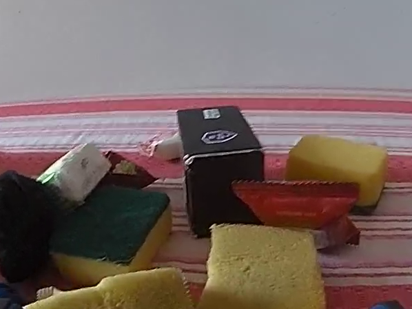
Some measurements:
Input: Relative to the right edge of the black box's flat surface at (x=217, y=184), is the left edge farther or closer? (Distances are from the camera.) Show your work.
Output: Normal (right, down, forward): x=0.13, y=0.34, z=-0.93
Result: closer
